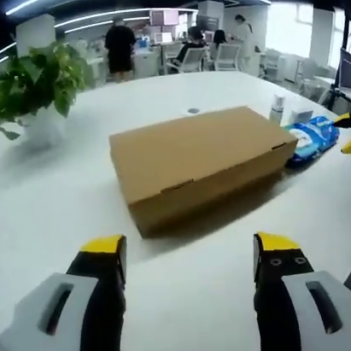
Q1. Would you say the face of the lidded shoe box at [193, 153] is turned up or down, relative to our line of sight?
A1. Up.

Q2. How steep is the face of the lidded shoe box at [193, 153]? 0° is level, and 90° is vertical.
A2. 1°.

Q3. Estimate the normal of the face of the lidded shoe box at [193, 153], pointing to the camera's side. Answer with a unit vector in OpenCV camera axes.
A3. [-0.05, -0.71, -0.70]

